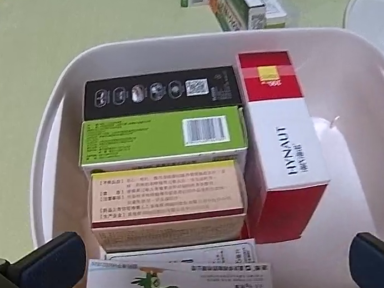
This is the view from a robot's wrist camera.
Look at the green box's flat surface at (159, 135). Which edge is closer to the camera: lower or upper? The lower edge.
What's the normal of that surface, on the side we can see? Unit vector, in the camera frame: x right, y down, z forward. [-0.03, -0.55, -0.83]
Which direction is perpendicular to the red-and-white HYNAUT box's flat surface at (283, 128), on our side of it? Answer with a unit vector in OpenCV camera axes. [-0.01, -0.56, -0.83]
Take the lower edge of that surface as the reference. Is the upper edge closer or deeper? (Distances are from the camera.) Deeper.
